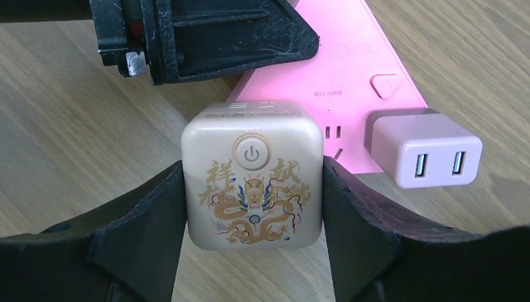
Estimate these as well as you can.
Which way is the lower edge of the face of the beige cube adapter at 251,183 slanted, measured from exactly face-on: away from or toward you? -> Away
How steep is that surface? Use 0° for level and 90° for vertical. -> 15°
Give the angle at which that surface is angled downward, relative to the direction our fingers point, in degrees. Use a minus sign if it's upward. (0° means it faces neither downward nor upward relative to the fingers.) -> -40
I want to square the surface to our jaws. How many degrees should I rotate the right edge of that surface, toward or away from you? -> Turn it toward me by 1°
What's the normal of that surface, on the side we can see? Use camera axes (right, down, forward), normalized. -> (0.01, 0.25, -0.97)
